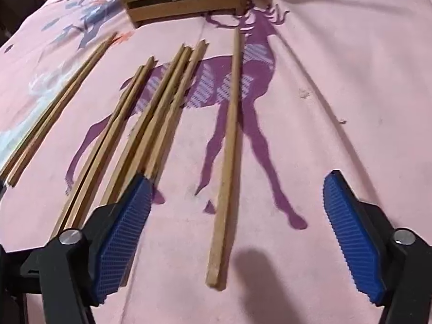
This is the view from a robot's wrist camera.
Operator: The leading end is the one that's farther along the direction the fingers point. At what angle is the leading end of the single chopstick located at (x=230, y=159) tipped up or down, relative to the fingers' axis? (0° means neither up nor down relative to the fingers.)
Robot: Up by 33°.
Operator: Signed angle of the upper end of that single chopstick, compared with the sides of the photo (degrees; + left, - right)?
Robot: -4
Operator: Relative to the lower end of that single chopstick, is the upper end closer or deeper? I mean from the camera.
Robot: Deeper.
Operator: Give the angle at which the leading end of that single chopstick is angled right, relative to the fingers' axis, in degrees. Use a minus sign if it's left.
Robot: 3
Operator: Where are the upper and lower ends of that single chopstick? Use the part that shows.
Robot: (x=240, y=26) and (x=220, y=290)
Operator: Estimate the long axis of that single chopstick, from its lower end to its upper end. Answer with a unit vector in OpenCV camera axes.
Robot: [0.09, -0.86, 0.50]
